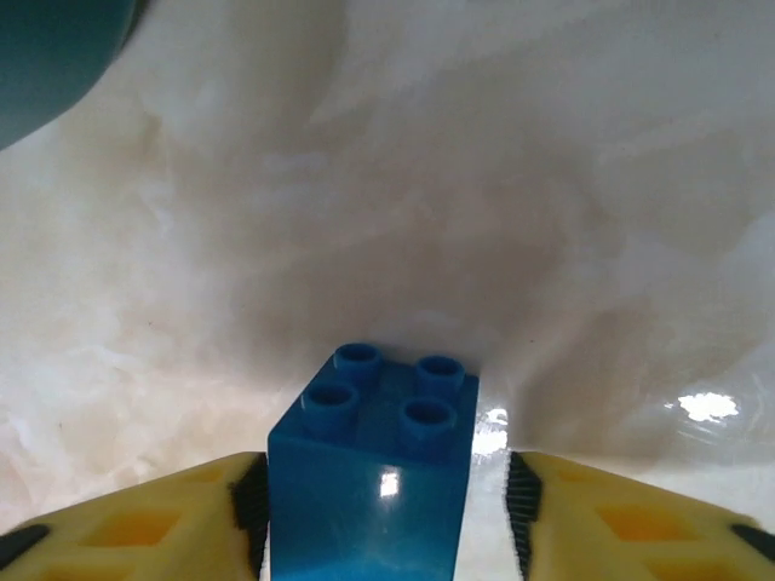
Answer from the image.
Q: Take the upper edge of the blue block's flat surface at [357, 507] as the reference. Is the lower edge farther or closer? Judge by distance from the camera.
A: farther
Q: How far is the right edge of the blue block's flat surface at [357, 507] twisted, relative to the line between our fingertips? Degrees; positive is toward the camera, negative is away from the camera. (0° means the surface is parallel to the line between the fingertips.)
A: 12
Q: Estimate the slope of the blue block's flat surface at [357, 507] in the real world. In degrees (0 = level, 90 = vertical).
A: 2 degrees
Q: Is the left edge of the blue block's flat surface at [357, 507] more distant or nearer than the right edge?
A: more distant
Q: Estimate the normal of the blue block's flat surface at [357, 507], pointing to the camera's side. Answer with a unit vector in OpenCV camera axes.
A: x=-0.21, y=0.28, z=-0.94
